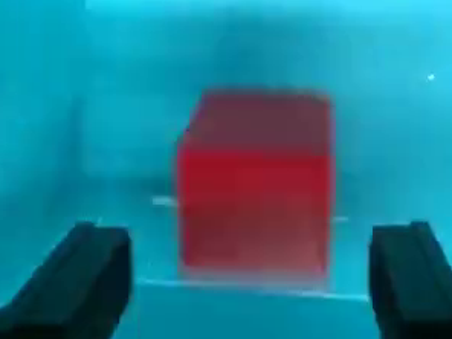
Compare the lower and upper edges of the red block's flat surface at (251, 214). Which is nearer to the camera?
The upper edge

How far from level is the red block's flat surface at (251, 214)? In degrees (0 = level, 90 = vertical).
3 degrees

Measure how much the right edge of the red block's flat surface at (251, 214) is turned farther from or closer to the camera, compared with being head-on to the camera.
Closer to the camera by 5 degrees

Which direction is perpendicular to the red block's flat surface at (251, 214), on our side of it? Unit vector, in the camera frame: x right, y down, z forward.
x=-0.12, y=0.38, z=-0.92

